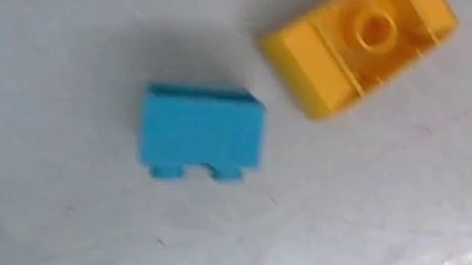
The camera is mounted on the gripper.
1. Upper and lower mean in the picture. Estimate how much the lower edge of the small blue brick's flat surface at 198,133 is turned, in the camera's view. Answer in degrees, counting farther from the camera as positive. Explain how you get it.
Normal (right, down, forward): x=0.10, y=0.18, z=-0.98
Result: 11
